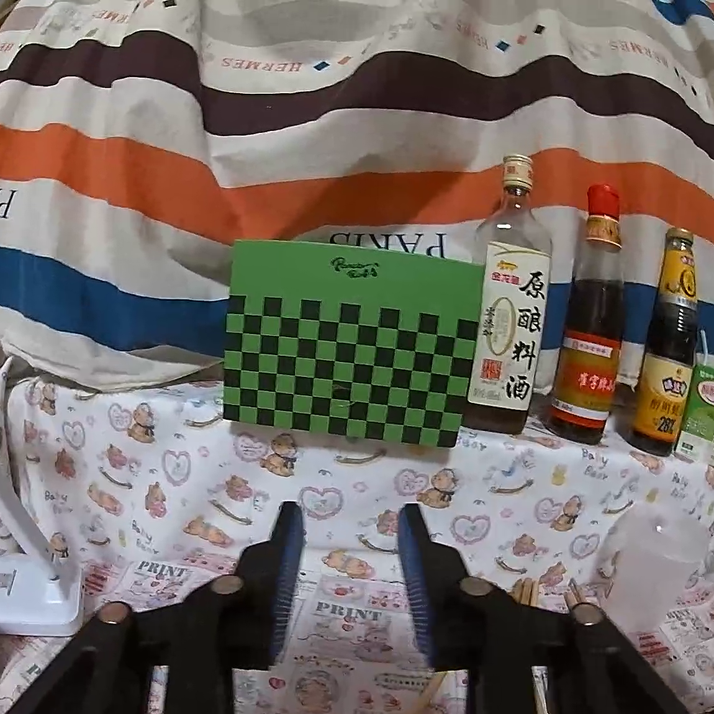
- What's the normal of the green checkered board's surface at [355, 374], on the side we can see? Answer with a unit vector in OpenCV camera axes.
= x=-0.03, y=0.15, z=-0.99
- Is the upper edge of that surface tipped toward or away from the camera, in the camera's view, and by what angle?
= 11 degrees toward the camera
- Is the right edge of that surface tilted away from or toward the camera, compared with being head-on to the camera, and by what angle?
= 2 degrees toward the camera
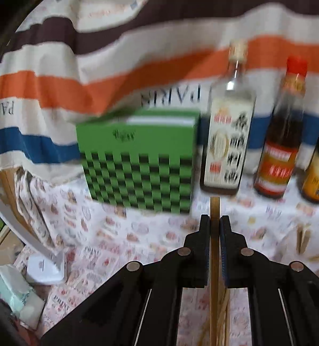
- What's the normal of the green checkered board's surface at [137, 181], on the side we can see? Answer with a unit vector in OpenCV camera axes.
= x=-0.26, y=0.49, z=-0.83
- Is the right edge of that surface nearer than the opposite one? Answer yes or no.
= yes
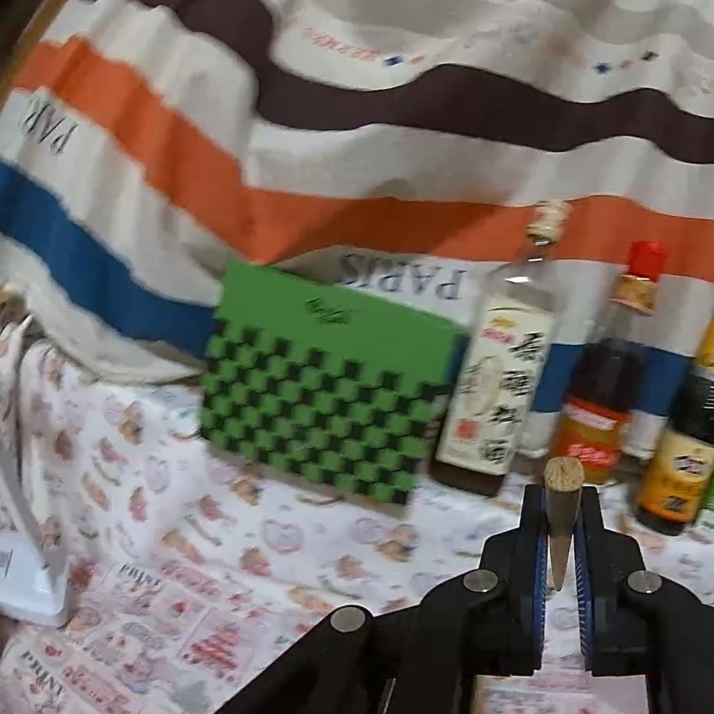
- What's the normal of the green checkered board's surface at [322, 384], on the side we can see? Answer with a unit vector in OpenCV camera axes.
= x=-0.18, y=0.13, z=-0.97
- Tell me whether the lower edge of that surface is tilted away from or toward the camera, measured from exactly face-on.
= away from the camera
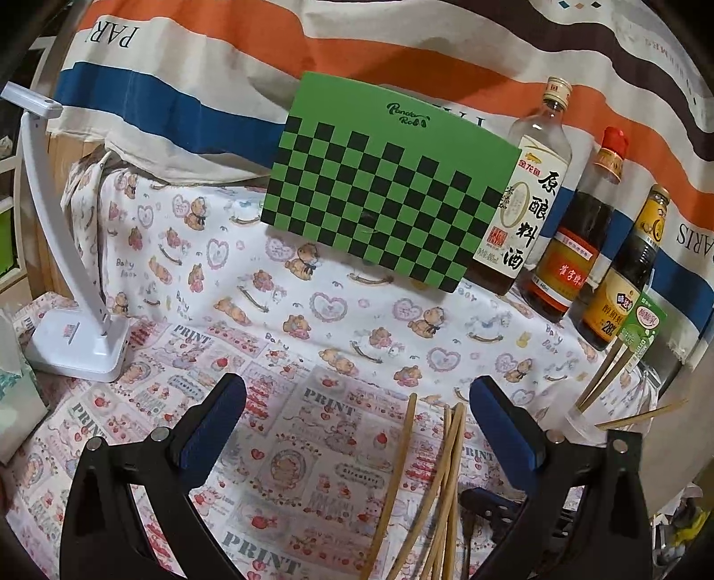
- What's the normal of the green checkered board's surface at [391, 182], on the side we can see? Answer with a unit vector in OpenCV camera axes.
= x=-0.16, y=0.45, z=-0.88
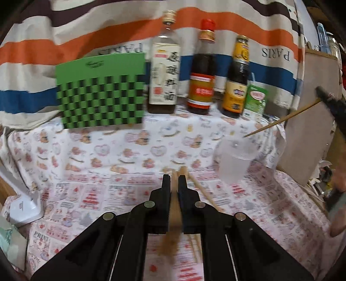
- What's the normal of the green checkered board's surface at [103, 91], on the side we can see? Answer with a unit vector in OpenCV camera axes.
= x=0.25, y=0.52, z=-0.82
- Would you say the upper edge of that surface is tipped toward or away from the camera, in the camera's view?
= toward the camera
